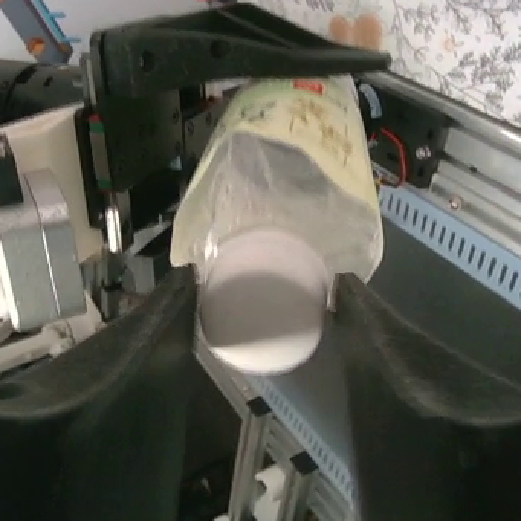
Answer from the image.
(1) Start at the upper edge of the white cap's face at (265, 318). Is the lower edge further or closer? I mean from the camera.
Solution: Further.
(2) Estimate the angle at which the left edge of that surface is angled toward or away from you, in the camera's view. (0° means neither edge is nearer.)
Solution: Away from me by 6°.
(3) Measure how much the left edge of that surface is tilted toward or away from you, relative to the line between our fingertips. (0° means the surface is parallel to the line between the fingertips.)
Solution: Away from me by 4°.
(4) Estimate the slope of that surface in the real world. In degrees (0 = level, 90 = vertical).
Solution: 51°.
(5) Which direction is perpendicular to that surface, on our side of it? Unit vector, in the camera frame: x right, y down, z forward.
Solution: x=-0.09, y=0.39, z=-0.92
